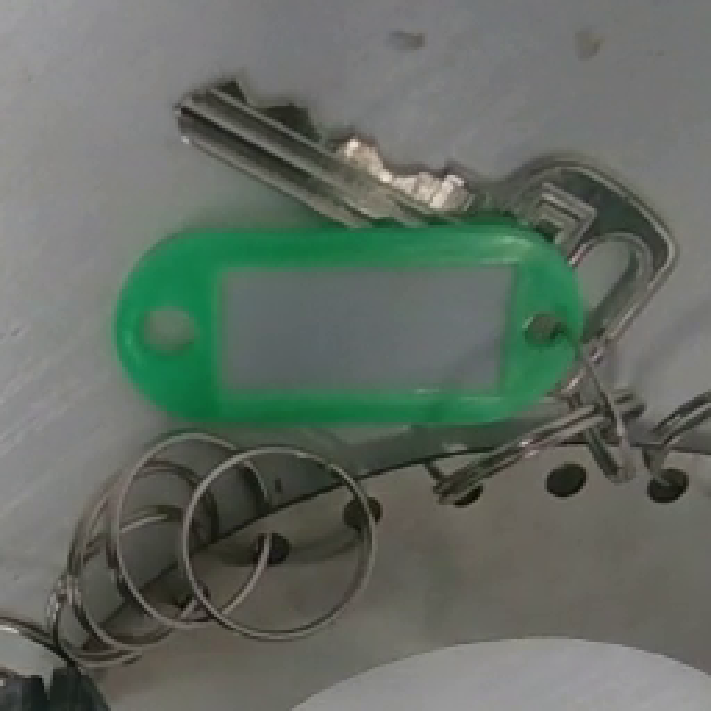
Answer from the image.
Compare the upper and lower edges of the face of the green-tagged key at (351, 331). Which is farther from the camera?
lower

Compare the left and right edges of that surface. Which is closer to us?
left

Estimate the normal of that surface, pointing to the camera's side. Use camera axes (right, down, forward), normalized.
[0.14, 0.38, -0.91]

